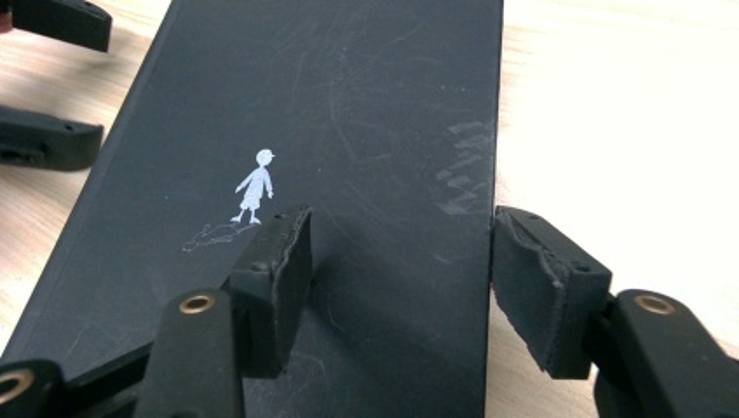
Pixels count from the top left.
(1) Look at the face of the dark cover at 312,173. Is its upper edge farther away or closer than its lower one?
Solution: Farther away
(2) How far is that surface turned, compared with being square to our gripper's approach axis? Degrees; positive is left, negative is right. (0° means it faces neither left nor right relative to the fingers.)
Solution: 13
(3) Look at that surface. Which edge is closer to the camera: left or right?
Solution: Right
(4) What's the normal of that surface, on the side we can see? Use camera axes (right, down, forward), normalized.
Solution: (-0.17, -0.34, -0.92)
